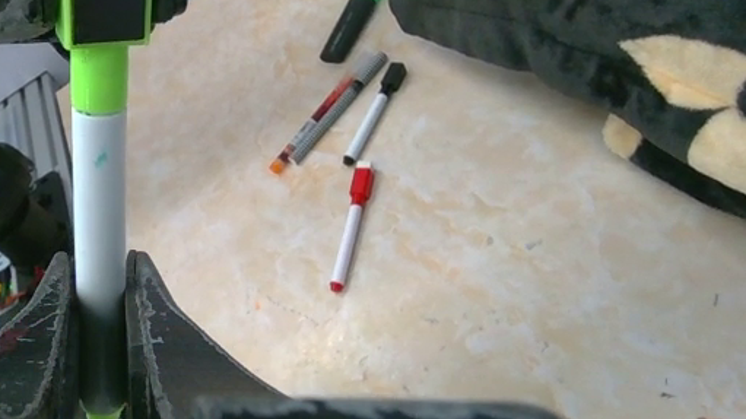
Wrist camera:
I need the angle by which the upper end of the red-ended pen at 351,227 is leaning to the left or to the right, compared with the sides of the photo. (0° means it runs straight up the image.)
To the right by 13 degrees.
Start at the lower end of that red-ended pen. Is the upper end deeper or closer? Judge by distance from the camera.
Deeper.
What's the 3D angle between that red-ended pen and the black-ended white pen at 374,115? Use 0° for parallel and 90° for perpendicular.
13 degrees.
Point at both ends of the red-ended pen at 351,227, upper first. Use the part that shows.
367,162 and 336,293
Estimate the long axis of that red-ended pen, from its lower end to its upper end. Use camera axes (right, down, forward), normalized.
x=0.19, y=-0.88, z=0.43
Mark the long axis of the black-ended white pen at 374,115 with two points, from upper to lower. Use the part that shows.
401,63 and 347,165
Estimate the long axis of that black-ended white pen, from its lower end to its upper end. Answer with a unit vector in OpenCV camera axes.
x=0.41, y=-0.84, z=0.37
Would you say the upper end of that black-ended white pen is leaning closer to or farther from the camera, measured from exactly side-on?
Farther from the camera.
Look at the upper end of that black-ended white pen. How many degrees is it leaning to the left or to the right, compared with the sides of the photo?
To the right by 28 degrees.
